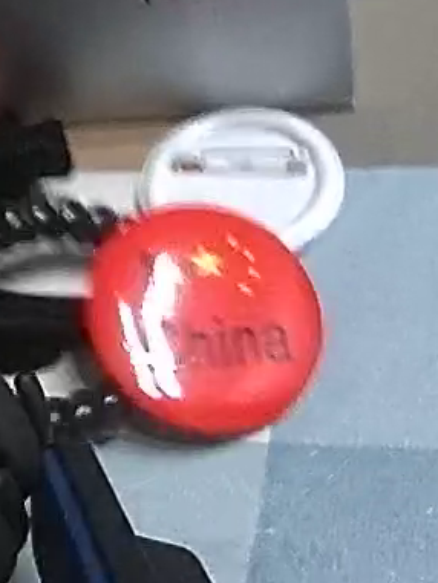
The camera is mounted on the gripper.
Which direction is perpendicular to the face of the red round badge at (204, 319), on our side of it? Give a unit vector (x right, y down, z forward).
[0.21, -0.47, -0.86]
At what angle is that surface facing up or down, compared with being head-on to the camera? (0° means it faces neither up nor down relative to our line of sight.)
27 deg up
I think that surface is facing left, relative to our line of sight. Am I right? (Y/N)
N
